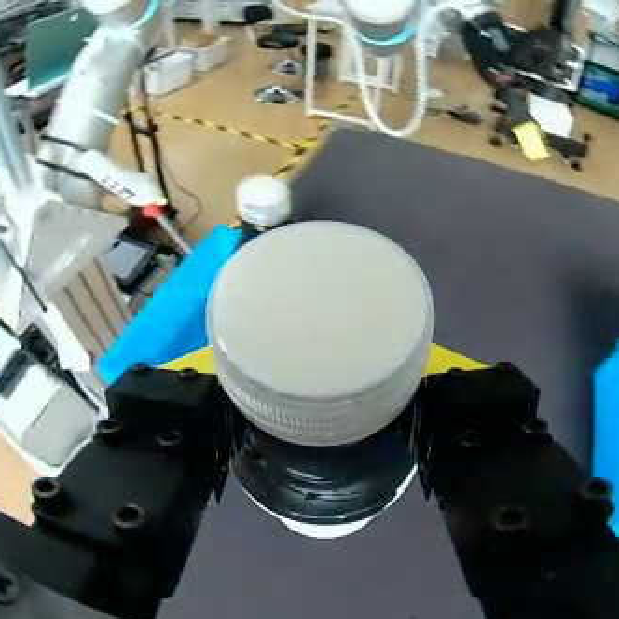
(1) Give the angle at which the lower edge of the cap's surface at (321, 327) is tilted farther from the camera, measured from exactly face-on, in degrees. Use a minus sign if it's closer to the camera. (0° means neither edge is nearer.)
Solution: -24
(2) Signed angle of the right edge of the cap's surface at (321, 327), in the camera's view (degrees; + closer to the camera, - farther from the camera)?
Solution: 2
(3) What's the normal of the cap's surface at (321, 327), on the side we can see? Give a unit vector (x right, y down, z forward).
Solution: x=-0.06, y=-0.45, z=-0.89
